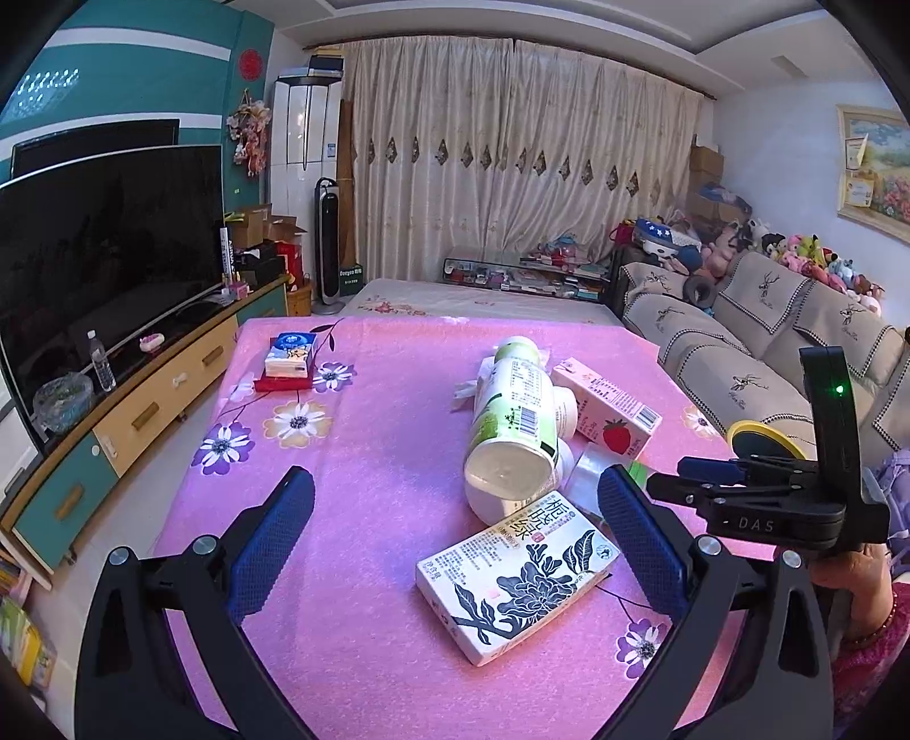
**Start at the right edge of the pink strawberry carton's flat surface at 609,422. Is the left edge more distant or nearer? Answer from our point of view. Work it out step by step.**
Normal (right, down, forward): x=-0.74, y=0.28, z=-0.61
Result: more distant

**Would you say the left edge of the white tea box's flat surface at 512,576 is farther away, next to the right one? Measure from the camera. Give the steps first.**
Normal (right, down, forward): x=0.08, y=-0.85, z=-0.52
Result: no

